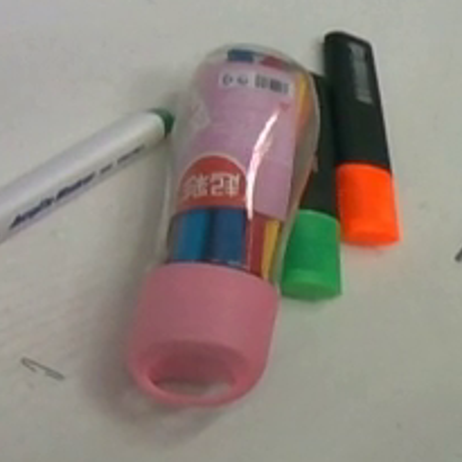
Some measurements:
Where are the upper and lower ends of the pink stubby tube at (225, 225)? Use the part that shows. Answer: (265, 49) and (186, 406)
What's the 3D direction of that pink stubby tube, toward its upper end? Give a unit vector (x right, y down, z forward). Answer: [0.18, -0.88, 0.44]
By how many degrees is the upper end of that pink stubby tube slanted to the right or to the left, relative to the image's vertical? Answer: 13° right
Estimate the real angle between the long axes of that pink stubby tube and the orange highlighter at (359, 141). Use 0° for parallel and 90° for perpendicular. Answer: 14°
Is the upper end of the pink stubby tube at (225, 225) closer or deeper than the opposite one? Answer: deeper
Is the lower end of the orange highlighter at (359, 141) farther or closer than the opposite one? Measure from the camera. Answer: closer
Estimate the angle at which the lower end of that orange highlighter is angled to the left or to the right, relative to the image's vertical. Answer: 8° right
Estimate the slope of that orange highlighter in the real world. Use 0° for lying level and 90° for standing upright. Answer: 2°
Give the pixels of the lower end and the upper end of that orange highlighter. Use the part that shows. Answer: (374, 246) and (345, 32)
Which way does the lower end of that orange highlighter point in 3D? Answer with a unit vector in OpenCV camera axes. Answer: [0.06, 0.90, -0.43]
